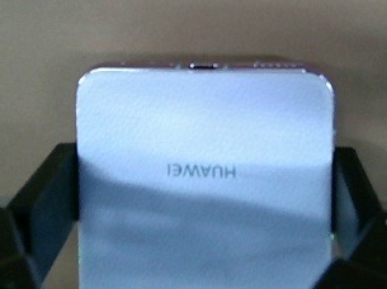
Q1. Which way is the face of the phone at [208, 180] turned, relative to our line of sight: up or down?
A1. down

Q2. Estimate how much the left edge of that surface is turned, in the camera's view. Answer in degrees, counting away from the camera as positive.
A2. 6

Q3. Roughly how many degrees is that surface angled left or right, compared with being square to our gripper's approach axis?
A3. 2° left

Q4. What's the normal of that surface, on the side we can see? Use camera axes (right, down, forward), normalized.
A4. (-0.13, 0.32, -0.94)

